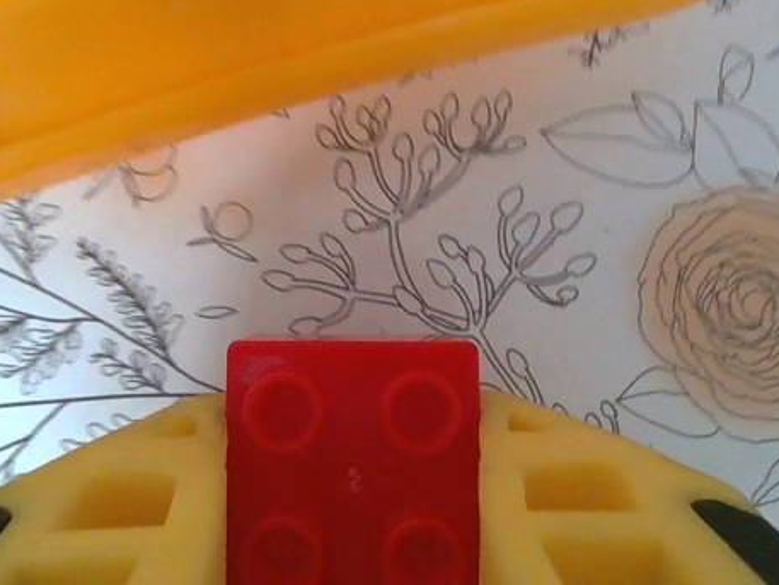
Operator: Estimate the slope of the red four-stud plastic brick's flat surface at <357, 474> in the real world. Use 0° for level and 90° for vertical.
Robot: 2 degrees
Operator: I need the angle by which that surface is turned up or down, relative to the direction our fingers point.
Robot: Up by 37 degrees
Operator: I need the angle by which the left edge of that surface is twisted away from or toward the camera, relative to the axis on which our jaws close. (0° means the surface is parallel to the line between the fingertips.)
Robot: Away from the camera by 1 degree
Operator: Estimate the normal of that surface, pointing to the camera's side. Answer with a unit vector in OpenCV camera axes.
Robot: x=0.04, y=-0.03, z=-1.00
